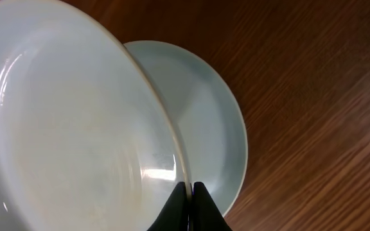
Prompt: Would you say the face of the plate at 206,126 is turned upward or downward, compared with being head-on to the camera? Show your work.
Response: Normal (right, down, forward): x=-0.30, y=0.09, z=-0.95
Result: downward

